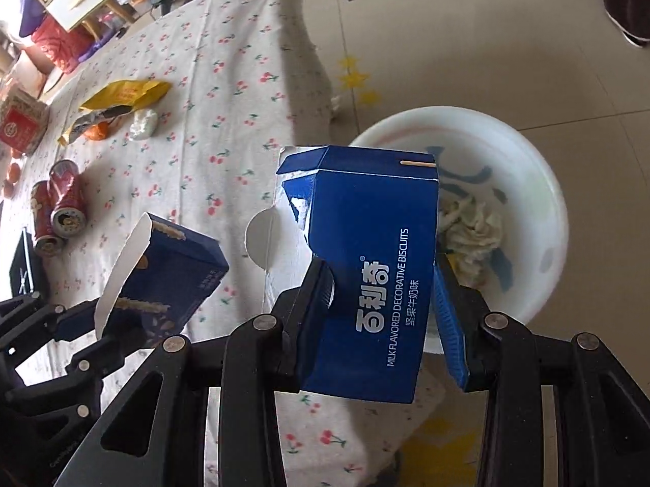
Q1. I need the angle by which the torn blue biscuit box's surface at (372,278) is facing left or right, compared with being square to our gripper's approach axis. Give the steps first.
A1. Normal (right, down, forward): (-0.22, 0.01, -0.97)
Fingers: (0.16, -0.44, 0.89)
Result: 3° left

